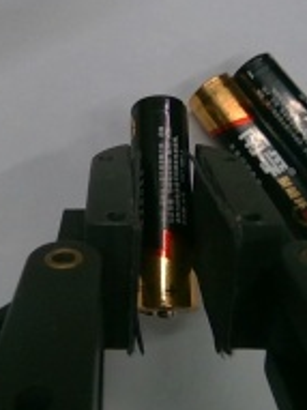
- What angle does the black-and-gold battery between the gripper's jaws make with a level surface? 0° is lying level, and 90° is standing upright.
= 6°
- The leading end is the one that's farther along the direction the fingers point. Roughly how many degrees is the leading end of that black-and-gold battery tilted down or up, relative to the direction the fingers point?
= up by 55°
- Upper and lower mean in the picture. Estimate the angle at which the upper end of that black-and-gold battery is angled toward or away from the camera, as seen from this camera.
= away from the camera by 13°
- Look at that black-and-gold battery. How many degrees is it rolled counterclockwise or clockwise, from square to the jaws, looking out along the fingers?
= counterclockwise by 1°
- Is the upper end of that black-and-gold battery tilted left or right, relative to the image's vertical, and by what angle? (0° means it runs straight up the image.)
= left by 3°
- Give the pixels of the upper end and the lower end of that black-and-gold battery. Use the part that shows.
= [158, 97] and [169, 316]
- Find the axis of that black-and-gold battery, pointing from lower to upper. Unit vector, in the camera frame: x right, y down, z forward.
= x=-0.04, y=-0.98, z=0.21
